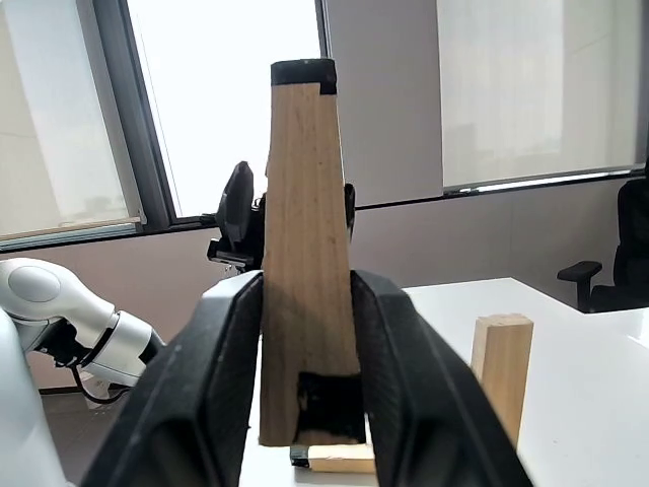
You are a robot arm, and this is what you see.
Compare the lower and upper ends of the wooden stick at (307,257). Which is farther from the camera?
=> Upper.
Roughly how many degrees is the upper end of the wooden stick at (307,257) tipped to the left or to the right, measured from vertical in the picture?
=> Left by 2 degrees.
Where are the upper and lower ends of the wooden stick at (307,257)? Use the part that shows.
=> (300,59) and (313,452)
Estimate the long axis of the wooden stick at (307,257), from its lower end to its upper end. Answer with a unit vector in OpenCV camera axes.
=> x=-0.05, y=-0.94, z=0.35
